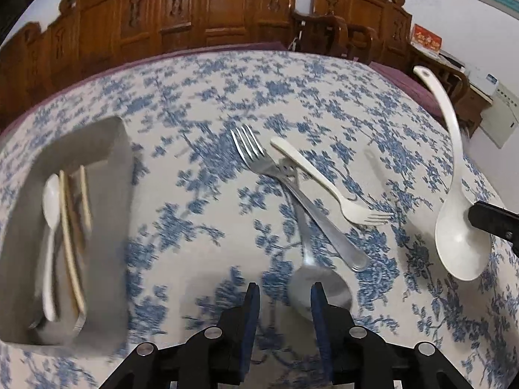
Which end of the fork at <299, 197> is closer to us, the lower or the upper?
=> The lower end.
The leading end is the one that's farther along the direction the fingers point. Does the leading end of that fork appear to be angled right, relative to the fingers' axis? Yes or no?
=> No.
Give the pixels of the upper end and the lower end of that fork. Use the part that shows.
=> <229, 131> and <366, 267>
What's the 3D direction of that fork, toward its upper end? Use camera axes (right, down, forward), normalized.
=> x=-0.58, y=-0.64, z=0.50
